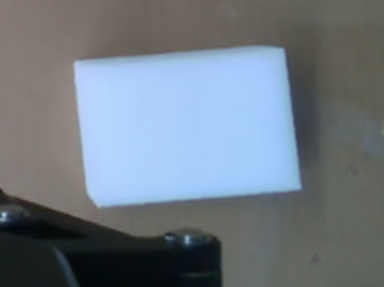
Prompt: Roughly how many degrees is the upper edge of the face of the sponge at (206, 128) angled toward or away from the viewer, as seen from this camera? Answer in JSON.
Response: {"direction": "toward", "degrees": 5}

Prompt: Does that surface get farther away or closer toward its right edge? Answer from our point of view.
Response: Farther away

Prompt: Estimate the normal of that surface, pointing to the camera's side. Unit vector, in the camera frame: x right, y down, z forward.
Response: x=0.24, y=0.10, z=-0.96

